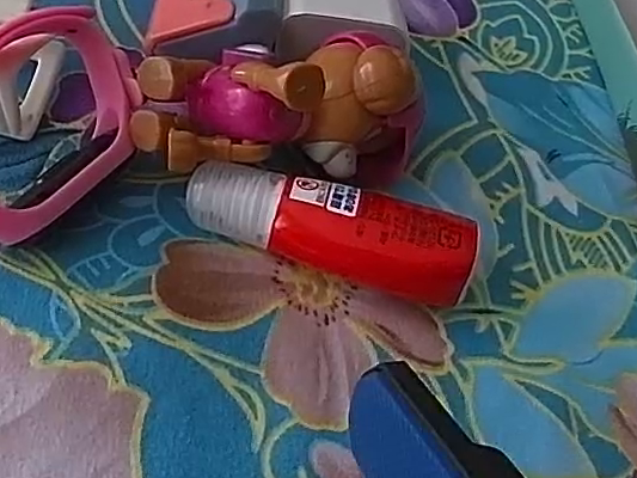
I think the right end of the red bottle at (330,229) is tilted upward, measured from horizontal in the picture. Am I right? nope
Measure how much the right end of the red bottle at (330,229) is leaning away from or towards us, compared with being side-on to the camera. towards by 4°
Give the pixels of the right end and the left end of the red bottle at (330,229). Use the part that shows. (472,273) and (187,184)
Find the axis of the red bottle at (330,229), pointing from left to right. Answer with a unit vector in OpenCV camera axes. [0.95, 0.30, -0.07]
